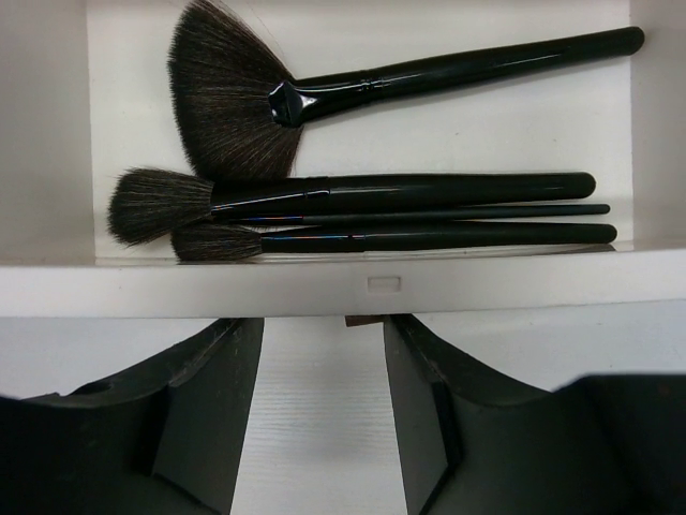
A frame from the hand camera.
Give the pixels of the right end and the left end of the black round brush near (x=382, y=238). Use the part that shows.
(x=615, y=230) and (x=172, y=246)
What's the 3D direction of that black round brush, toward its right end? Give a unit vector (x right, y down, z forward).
(1.00, -0.04, 0.08)
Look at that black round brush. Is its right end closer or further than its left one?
further
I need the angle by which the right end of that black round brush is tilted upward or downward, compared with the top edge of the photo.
up by 2°
